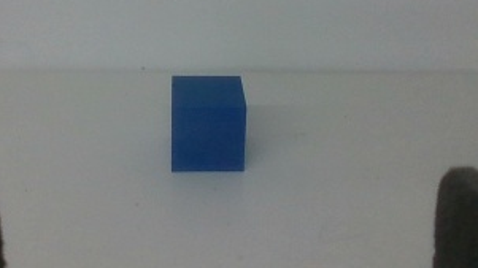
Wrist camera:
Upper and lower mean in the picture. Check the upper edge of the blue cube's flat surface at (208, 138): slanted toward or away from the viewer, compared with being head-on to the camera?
Toward.
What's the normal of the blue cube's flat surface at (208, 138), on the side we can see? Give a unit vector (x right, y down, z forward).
(0.03, 0.59, -0.81)
